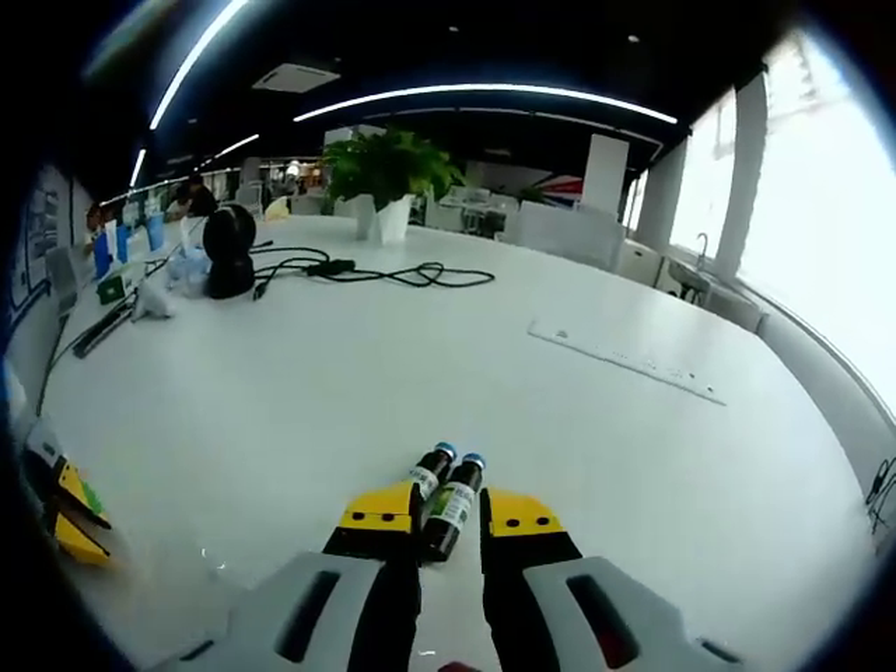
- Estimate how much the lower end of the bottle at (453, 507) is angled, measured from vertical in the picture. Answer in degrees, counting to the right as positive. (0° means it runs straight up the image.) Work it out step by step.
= Ends: lower (429, 558); upper (477, 454)
Result: -25
